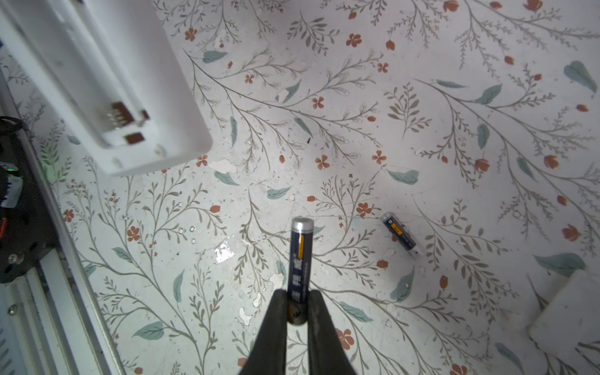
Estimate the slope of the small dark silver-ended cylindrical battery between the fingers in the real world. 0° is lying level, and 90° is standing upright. 19 degrees.
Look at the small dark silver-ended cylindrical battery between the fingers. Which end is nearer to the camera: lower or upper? Upper.
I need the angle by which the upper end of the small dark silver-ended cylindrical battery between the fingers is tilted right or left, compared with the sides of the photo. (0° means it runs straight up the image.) Right by 4 degrees.
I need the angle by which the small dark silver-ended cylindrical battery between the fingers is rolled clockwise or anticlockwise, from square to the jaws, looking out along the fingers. Clockwise by 4 degrees.
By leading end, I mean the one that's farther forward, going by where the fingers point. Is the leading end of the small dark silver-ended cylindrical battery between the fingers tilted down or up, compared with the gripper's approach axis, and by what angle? Up by 71 degrees.
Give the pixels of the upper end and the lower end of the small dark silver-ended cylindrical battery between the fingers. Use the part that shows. <302, 217> and <295, 324>
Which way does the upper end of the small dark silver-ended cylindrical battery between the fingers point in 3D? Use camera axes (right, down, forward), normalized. x=0.07, y=-0.99, z=-0.15
